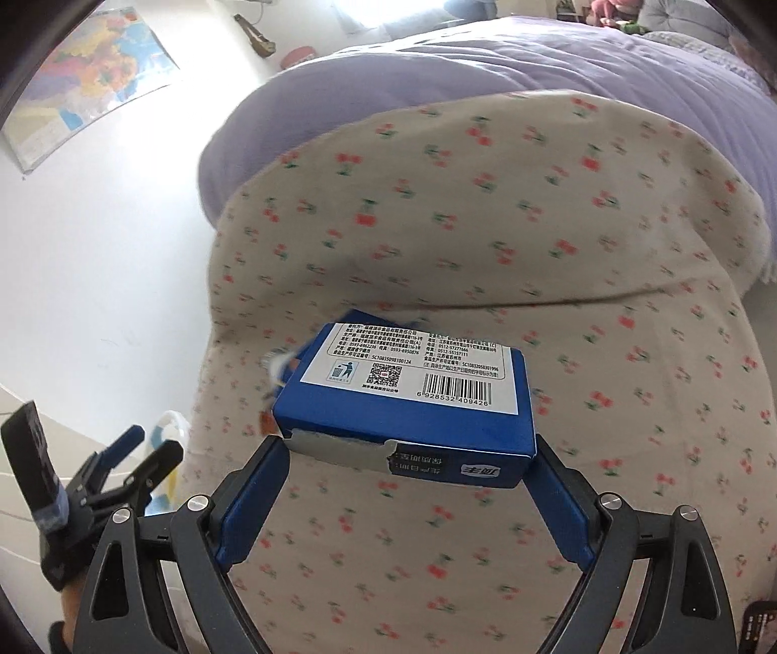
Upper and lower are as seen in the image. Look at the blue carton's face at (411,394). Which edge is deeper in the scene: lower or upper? The upper edge
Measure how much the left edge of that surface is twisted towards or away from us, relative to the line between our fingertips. 1° towards us
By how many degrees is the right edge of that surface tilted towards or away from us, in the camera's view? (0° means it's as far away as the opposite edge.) 3° away from us
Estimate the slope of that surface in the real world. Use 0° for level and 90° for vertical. 30°
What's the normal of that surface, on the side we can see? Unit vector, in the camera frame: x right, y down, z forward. [0.00, -0.81, -0.59]
